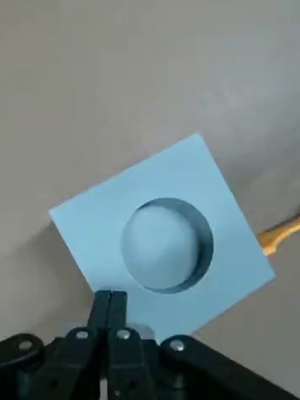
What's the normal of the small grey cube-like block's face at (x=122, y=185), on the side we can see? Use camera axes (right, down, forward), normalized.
(0.24, -0.08, -0.97)
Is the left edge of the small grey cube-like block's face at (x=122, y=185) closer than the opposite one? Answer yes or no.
Yes.
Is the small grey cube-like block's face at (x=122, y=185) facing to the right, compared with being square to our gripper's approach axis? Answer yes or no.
Yes.
